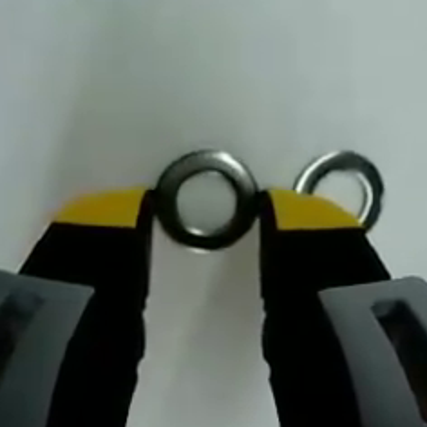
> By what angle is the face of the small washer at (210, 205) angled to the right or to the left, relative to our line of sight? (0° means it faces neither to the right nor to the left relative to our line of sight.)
0°
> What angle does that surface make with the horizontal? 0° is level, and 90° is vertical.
1°
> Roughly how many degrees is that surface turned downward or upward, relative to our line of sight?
9° down
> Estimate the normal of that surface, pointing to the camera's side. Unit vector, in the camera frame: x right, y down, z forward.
[0.01, 0.17, -0.99]
